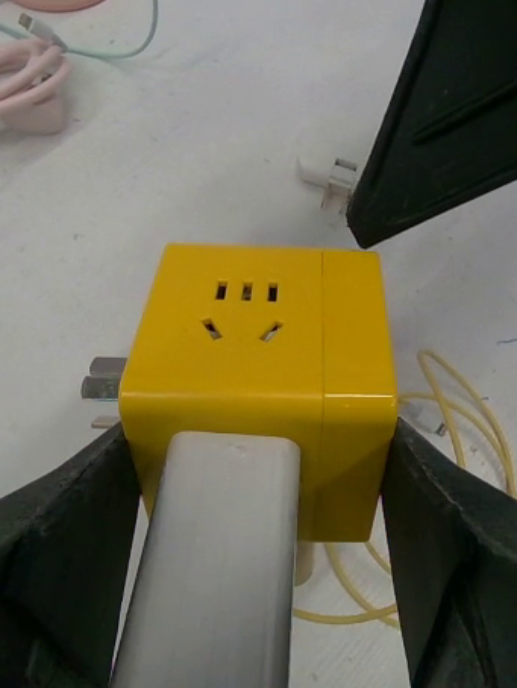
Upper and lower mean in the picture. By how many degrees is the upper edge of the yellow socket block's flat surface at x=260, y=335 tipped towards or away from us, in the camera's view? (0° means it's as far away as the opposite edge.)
Away by 45°.

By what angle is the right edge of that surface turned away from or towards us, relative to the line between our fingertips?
Away by 1°.

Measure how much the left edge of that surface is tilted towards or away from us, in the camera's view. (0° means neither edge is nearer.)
Away by 2°.

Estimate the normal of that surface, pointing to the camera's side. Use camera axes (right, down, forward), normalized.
(-0.02, -0.70, -0.72)

